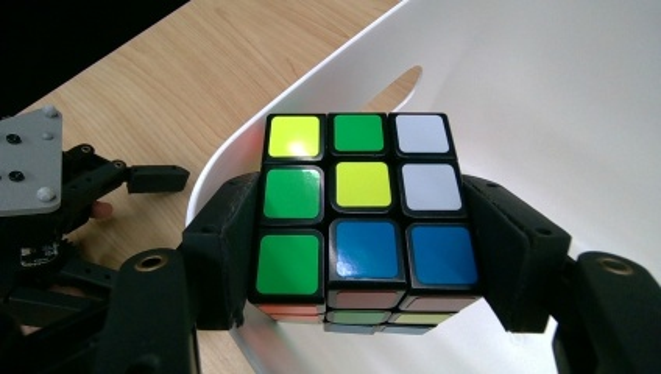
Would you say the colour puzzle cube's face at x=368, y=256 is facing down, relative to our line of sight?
No.

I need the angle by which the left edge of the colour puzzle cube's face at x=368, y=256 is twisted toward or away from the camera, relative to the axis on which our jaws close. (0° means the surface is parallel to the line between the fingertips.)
Away by 1°.

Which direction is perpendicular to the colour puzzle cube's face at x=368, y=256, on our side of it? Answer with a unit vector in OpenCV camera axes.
x=0.00, y=-0.45, z=-0.89

